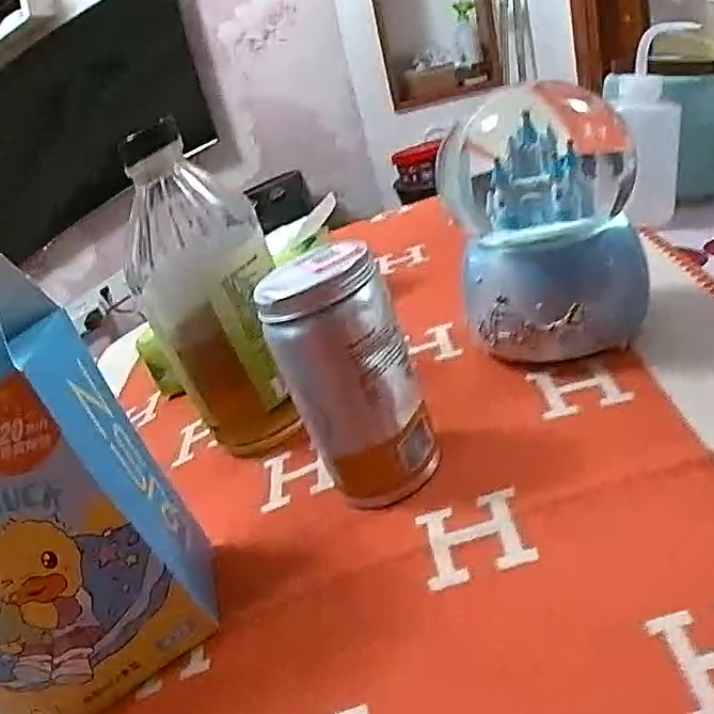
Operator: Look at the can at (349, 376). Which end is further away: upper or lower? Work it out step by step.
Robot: Ends: upper (299, 257); lower (405, 496)
Axis, lower to upper (right, down, forward): [-0.38, -0.84, -0.37]
Result: lower
